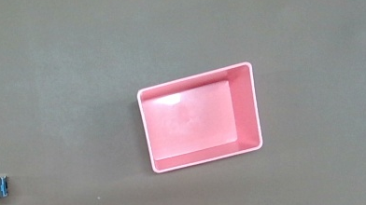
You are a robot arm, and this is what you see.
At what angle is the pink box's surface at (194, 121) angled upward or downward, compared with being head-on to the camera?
0°
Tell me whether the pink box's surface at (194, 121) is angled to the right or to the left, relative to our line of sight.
to the right
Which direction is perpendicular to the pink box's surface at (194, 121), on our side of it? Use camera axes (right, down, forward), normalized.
[0.17, -0.05, -0.98]
